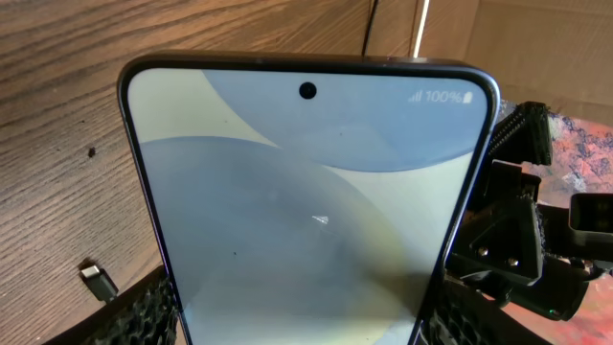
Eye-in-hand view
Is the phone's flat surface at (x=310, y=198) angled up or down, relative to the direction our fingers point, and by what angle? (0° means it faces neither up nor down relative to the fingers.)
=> down by 4 degrees
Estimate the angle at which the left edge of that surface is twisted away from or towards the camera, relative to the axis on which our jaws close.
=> away from the camera by 2 degrees
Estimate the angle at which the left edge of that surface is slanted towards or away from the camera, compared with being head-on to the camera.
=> away from the camera by 2 degrees
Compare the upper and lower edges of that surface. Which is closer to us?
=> the upper edge
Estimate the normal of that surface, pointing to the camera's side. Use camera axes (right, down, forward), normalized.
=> (-0.03, 0.50, -0.86)
